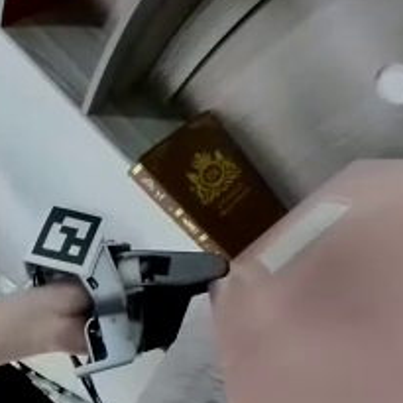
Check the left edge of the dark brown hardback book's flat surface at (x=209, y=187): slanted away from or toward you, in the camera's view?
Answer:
toward
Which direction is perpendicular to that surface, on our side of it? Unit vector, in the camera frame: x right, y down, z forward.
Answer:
x=0.46, y=-0.34, z=-0.82
